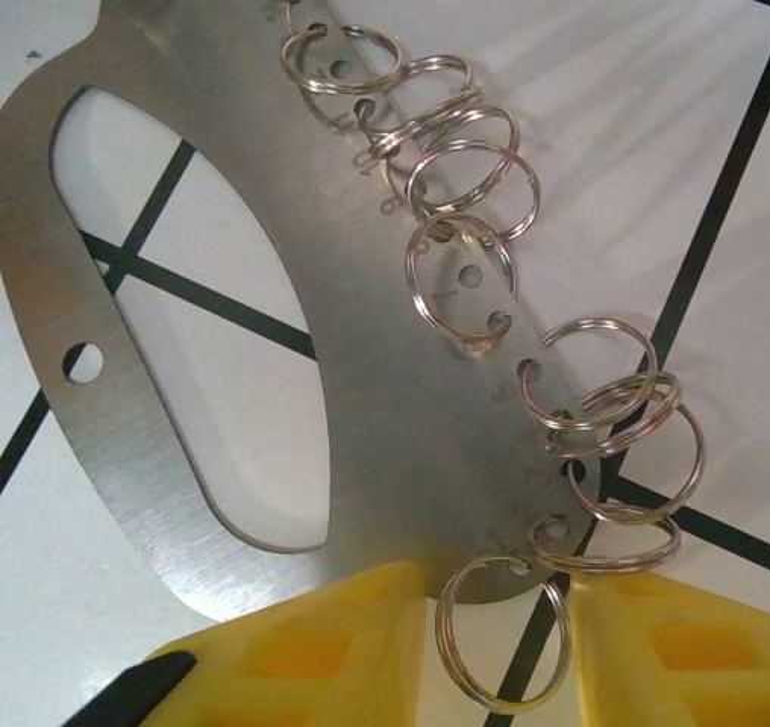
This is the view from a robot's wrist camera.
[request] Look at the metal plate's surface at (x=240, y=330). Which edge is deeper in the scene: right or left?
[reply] The left edge
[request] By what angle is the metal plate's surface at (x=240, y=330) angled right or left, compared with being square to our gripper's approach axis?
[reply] 5 degrees left
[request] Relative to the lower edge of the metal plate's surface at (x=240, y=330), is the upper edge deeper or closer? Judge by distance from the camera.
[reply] Deeper
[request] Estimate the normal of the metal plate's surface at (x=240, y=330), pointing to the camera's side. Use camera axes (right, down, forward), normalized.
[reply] [-0.24, -0.17, -0.95]
